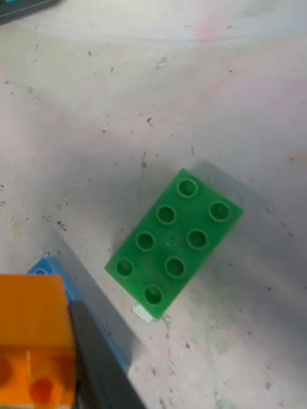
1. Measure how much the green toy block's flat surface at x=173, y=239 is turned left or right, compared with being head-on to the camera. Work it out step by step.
Normal (right, down, forward): [0.03, -0.09, -1.00]
Result: 4° right
